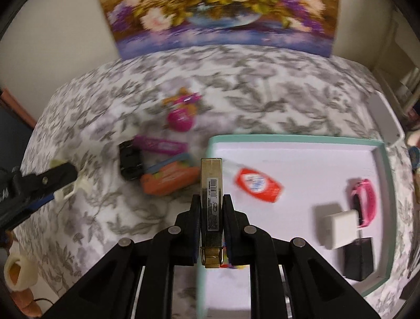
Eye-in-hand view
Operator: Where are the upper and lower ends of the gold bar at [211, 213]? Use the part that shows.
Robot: [211, 158] and [212, 268]
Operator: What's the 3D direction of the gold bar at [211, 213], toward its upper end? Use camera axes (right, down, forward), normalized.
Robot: [-0.01, -0.97, 0.23]
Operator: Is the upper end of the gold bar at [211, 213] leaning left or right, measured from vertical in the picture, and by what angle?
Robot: 0 deg
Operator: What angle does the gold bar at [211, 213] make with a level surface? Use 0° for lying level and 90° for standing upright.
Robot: 9 deg
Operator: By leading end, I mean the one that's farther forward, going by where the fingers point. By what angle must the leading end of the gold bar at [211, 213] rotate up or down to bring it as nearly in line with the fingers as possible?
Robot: Turn it down by 61 deg
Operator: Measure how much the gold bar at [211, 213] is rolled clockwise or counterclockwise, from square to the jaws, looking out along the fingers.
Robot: Counterclockwise by 1 deg
